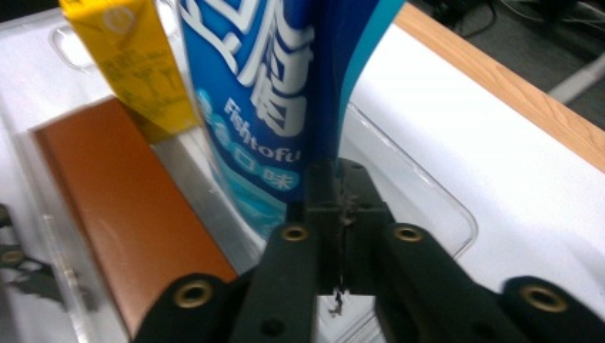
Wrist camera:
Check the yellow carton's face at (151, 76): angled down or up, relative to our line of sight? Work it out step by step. Normal (right, down, forward): [0.57, 0.72, -0.40]
Result: down
